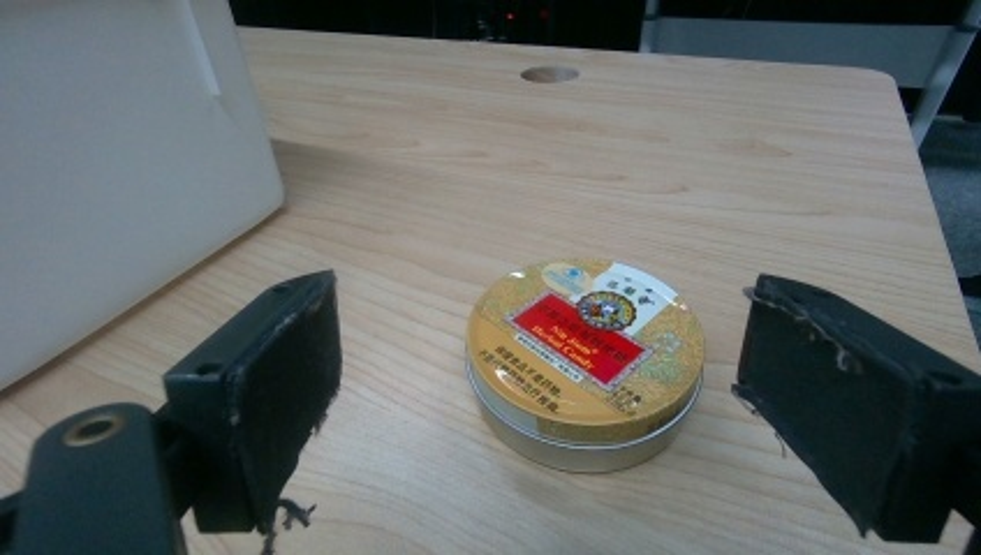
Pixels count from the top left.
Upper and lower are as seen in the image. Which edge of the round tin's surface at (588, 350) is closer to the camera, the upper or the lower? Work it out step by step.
Normal (right, down, forward): x=-0.06, y=-0.77, z=-0.63
Result: lower
